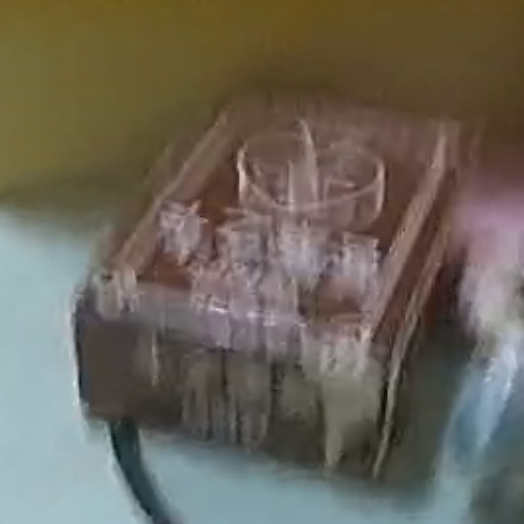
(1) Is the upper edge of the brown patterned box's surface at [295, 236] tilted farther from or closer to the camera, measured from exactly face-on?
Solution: farther from the camera
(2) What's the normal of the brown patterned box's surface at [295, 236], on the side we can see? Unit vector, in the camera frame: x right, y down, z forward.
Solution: x=0.03, y=-0.78, z=-0.63
